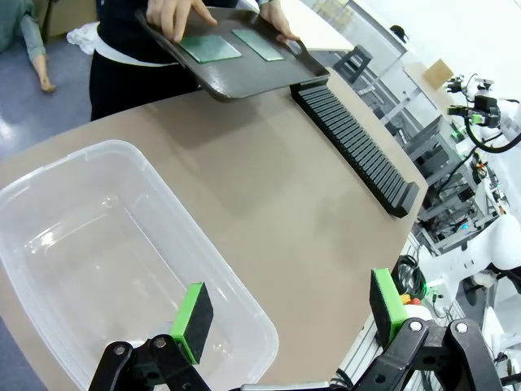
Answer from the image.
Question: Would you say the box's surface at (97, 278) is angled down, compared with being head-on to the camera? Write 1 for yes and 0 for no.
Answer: 0

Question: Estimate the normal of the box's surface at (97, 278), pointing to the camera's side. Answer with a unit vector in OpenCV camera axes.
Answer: [0.49, -0.48, -0.73]

